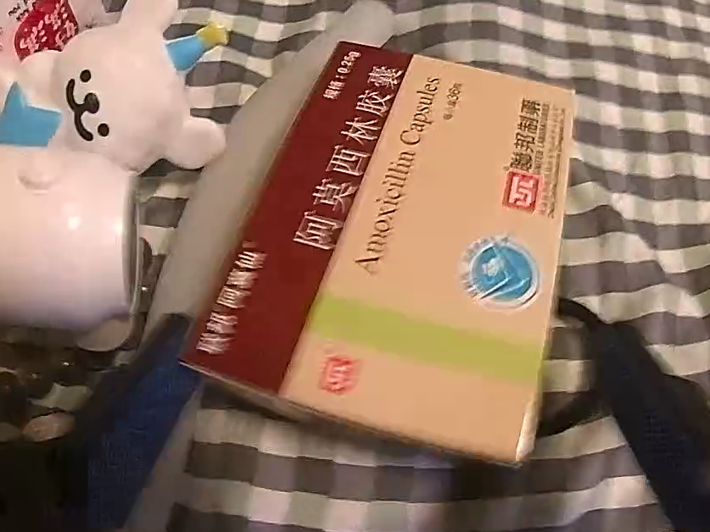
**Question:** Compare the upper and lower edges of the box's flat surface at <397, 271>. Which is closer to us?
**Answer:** Lower

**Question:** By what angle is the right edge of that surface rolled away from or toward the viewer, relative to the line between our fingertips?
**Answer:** Away by 3°

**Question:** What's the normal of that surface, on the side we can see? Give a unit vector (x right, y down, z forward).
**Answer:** x=-0.01, y=-0.41, z=-0.91

